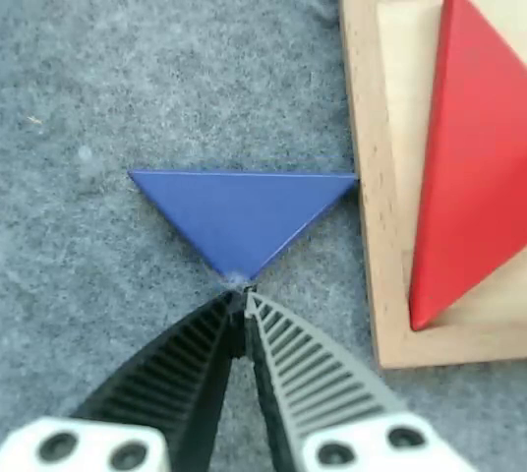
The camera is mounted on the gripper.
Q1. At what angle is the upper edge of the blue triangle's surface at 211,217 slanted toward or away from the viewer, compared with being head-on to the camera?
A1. away from the viewer by 6 degrees

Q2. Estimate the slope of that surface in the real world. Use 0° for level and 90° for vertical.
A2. 10 degrees

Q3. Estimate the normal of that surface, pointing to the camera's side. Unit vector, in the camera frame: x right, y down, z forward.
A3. x=0.14, y=-0.06, z=-0.99

